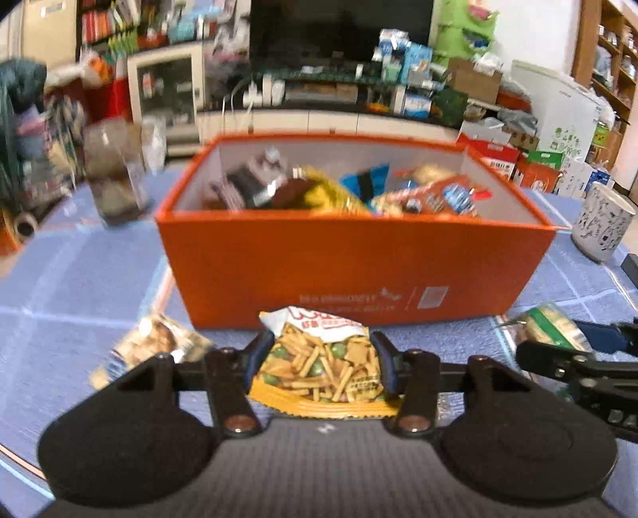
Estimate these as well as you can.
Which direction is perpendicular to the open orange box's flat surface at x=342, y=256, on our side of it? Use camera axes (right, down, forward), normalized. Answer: (0.06, 0.65, -0.76)
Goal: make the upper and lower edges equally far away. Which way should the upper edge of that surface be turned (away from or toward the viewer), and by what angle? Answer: Turn it away from the viewer by 40 degrees.
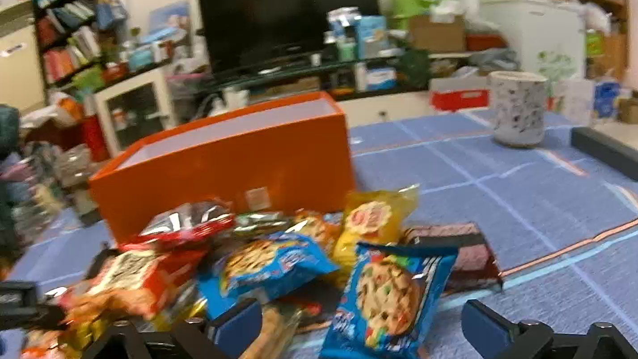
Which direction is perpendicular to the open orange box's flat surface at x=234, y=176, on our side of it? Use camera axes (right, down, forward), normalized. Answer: (0.11, 0.38, -0.92)
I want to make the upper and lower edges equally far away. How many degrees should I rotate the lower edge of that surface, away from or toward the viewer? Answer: Turn it toward the viewer by 22 degrees.
